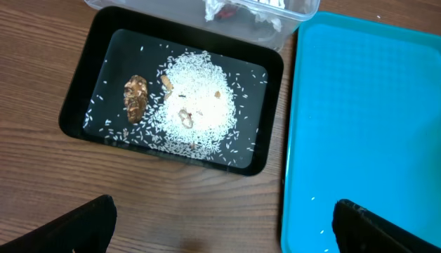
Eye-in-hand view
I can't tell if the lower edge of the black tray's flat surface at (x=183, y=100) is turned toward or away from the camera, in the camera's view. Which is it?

Toward

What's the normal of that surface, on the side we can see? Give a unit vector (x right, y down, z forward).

x=0.11, y=-0.14, z=-0.98

